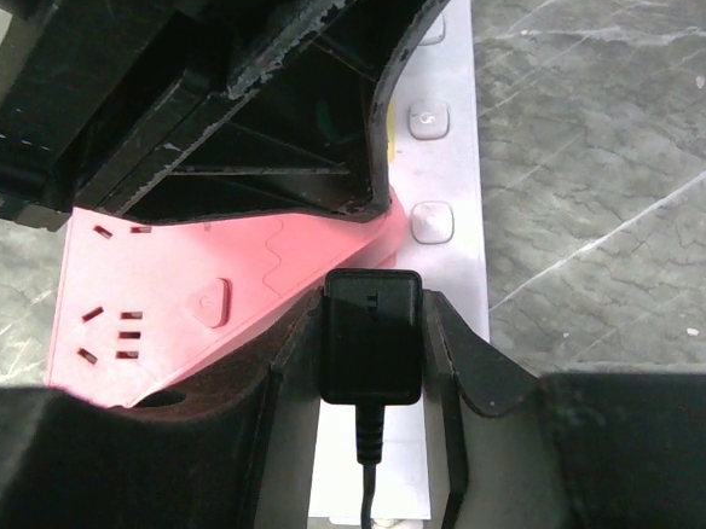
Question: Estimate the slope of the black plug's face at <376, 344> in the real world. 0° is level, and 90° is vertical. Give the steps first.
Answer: Normal (right, down, forward): (-0.06, -0.19, -0.98)
Up: (-0.22, -0.17, -0.96)
Result: 9°.

